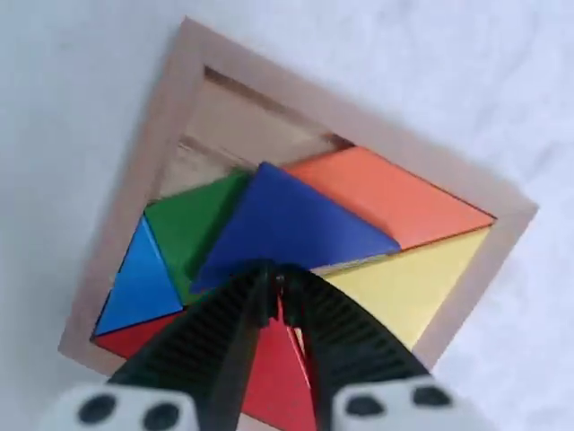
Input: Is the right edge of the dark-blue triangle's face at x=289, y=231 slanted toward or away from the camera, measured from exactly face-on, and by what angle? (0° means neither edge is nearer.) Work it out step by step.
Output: Normal (right, down, forward): x=-0.07, y=0.25, z=-0.97
Result: Toward by 4 degrees.
